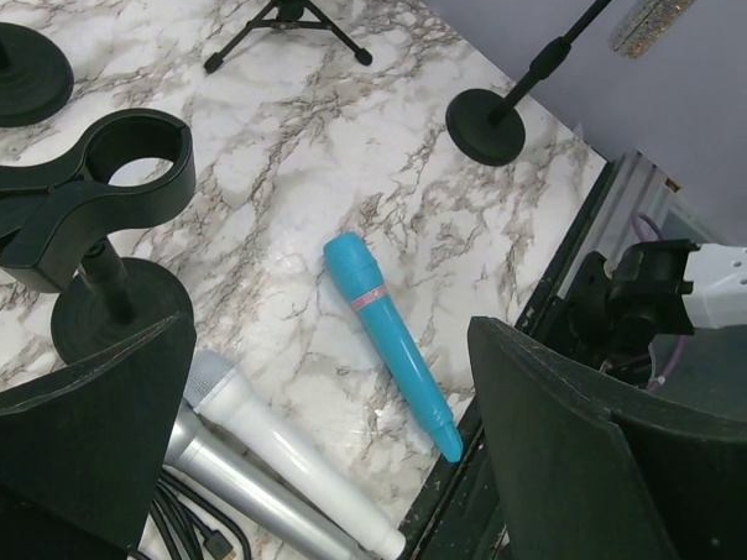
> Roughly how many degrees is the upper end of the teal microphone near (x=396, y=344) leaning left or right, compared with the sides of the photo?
Left by 29 deg.
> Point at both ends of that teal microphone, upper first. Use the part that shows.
(x=336, y=237) and (x=460, y=460)
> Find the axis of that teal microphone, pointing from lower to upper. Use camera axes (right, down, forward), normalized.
(-0.49, -0.87, 0.05)
